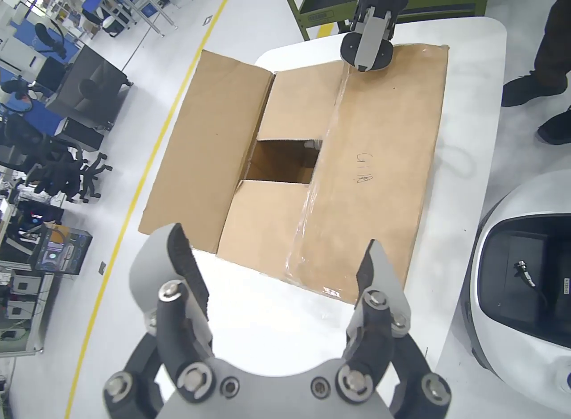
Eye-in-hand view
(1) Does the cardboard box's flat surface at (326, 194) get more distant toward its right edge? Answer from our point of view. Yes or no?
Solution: no
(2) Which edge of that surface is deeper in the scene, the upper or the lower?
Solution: upper
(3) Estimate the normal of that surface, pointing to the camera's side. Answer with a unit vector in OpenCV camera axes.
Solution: [-0.46, -0.33, -0.82]
